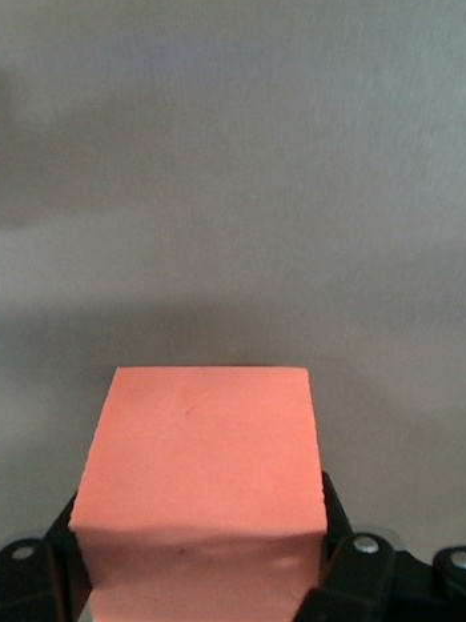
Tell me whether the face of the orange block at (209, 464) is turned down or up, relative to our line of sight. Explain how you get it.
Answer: Normal (right, down, forward): (-0.02, -0.84, -0.55)
Result: Up.
